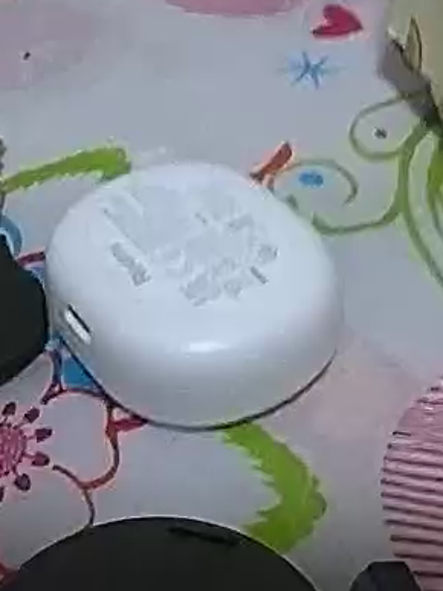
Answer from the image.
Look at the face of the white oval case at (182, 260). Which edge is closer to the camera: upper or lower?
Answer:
Lower.
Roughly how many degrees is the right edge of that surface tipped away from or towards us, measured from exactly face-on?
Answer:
3° towards.
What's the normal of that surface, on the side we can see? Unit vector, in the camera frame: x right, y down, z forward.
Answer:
(-0.01, -0.68, -0.73)
